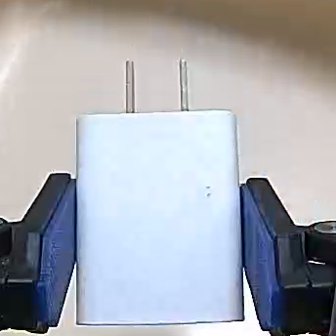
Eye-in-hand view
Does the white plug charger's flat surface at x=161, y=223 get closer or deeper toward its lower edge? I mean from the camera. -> closer
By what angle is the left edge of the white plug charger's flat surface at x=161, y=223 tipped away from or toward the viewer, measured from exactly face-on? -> 3 deg away from the viewer
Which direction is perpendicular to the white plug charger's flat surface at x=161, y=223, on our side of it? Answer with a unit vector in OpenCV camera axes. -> x=-0.04, y=-0.27, z=-0.96
